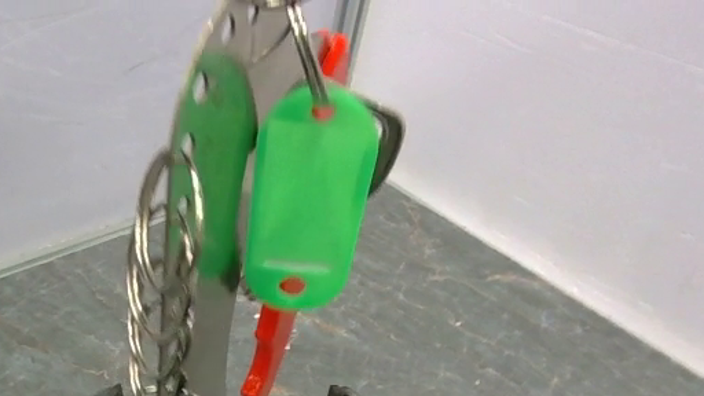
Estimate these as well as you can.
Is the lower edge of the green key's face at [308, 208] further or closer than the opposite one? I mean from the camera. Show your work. Normal (right, down, forward): x=0.04, y=0.38, z=-0.92
Result: further
